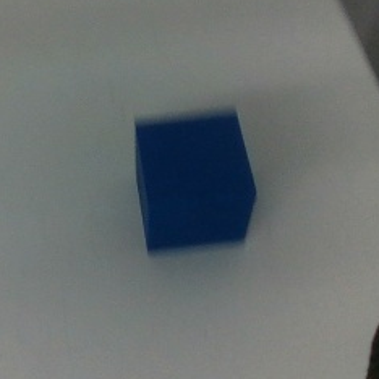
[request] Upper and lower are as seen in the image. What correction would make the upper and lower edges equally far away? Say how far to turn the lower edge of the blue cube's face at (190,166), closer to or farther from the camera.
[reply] Turn it 35° farther from the camera
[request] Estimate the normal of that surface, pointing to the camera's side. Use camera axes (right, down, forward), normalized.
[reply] x=0.02, y=-0.55, z=-0.83
